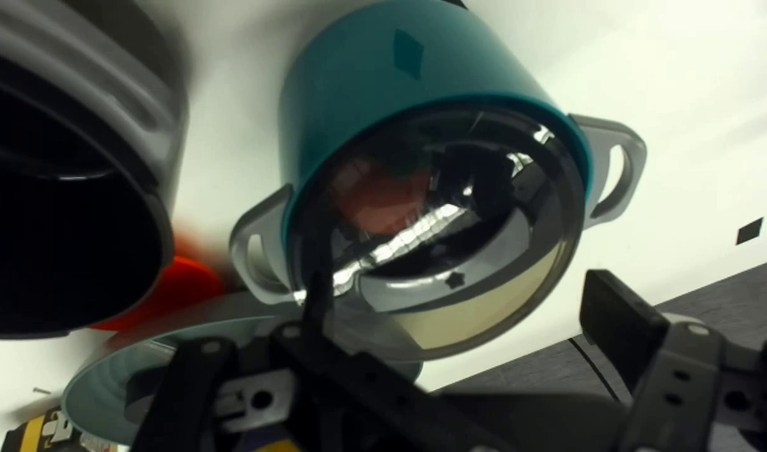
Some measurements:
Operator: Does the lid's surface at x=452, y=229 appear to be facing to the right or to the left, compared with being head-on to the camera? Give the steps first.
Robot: Normal (right, down, forward): (0.14, 0.55, -0.83)
Result: to the right
